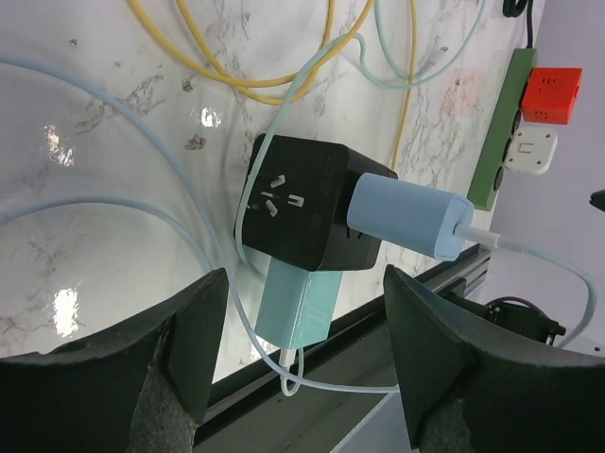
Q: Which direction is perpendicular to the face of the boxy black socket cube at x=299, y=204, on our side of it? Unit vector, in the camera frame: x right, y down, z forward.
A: (-0.58, -0.07, -0.82)
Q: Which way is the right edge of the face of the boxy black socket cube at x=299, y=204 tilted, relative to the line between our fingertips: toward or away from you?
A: Toward.
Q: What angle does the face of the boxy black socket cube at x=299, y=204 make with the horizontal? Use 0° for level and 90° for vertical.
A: 88 degrees.
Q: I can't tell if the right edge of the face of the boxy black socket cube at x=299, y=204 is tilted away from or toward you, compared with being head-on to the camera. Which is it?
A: Toward.
